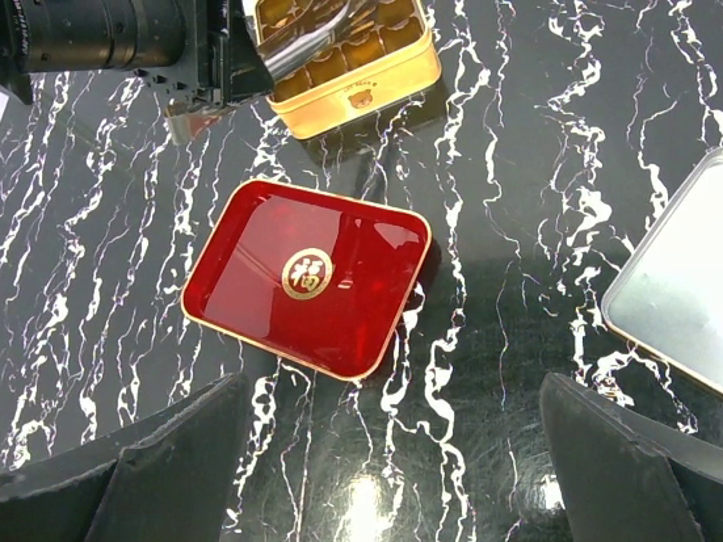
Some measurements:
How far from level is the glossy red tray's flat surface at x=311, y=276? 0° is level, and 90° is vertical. 1°
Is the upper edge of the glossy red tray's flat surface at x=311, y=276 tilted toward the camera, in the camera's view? no
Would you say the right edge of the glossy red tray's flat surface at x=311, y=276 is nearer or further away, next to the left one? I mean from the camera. nearer
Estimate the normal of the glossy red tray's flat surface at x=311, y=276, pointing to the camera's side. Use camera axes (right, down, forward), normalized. x=-0.37, y=-0.40, z=-0.84
